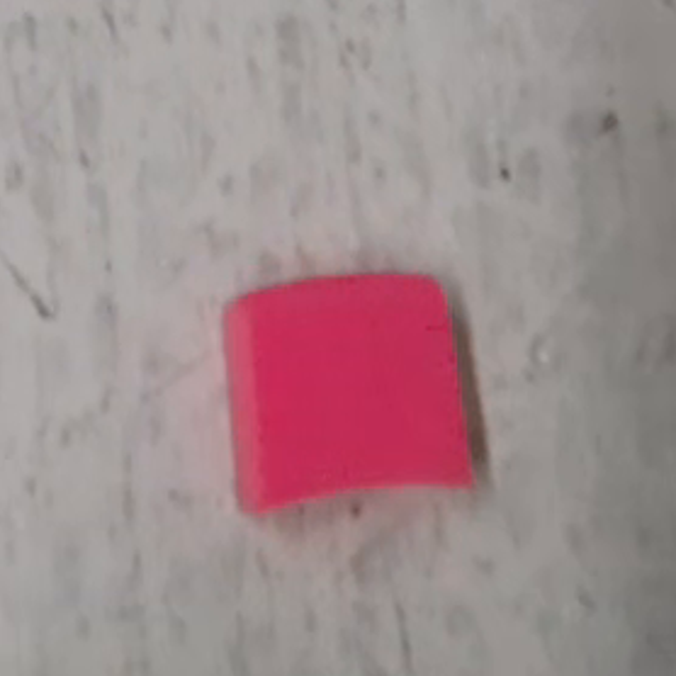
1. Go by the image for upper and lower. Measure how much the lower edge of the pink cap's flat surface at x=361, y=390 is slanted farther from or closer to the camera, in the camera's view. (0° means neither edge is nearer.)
8 degrees closer to the camera
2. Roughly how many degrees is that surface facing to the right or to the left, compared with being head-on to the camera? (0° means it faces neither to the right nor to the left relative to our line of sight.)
16 degrees to the right
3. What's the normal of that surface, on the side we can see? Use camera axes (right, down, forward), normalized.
[0.27, -0.16, -0.95]
